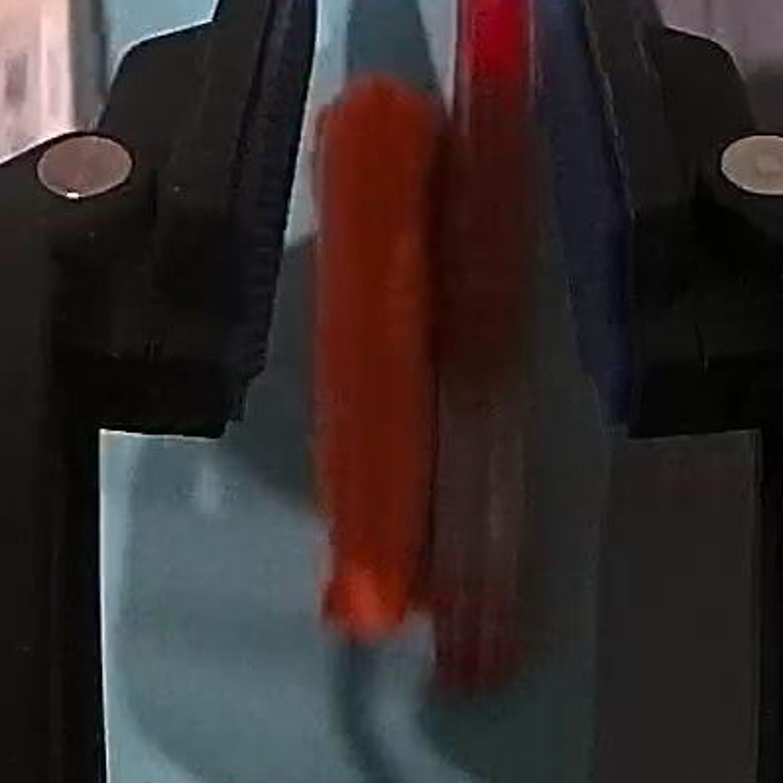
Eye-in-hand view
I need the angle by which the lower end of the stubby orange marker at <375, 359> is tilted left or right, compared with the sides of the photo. 1° left
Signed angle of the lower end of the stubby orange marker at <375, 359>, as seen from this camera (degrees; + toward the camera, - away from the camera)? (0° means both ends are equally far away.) -1
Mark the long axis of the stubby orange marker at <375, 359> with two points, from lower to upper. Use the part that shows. <373, 640> and <379, 73>
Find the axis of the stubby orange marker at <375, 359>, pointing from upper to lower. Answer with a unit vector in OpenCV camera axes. [-0.01, 1.00, 0.04]
